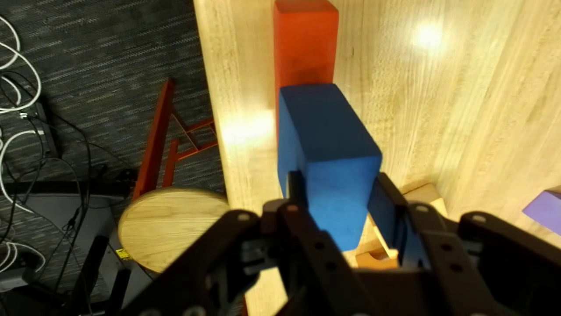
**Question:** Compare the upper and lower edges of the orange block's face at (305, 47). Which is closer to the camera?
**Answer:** The upper edge

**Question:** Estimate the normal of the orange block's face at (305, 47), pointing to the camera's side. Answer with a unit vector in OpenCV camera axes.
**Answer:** x=0.06, y=0.58, z=-0.81

